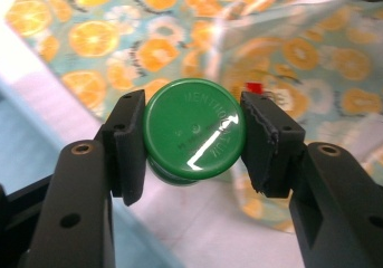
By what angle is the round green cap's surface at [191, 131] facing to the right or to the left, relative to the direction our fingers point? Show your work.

Normal (right, down, forward): (0.14, -0.26, -0.96)
Fingers: (-0.06, -0.30, 0.95)
Result: Right by 6°

